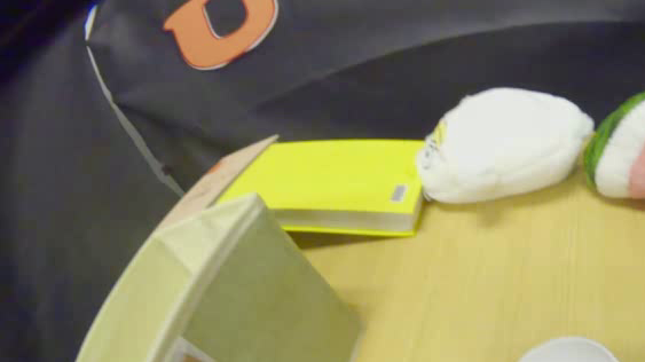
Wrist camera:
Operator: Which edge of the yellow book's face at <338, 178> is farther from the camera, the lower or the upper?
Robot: the upper edge
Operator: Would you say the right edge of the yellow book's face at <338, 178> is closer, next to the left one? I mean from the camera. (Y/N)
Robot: Y
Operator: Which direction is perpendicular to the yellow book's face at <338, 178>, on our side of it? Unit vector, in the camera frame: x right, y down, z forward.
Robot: x=-0.26, y=-0.80, z=-0.54
